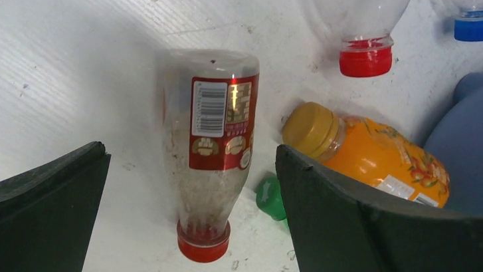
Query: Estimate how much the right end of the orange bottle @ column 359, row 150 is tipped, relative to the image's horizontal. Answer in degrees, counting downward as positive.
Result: 24
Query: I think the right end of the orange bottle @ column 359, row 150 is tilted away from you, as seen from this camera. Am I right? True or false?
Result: True
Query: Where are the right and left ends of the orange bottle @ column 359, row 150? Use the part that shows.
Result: column 452, row 191 and column 288, row 117
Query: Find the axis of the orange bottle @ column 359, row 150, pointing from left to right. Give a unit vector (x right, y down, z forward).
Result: x=0.90, y=0.41, z=0.12
